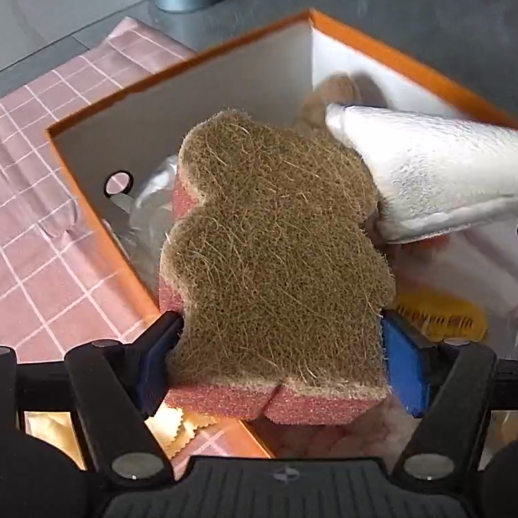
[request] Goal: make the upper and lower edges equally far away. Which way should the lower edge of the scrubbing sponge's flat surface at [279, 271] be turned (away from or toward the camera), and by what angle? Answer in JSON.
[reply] {"turn": "away", "degrees": 32}
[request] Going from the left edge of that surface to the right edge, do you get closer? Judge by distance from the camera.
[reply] No.
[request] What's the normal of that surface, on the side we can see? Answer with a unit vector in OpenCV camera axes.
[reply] x=0.18, y=-0.54, z=-0.82
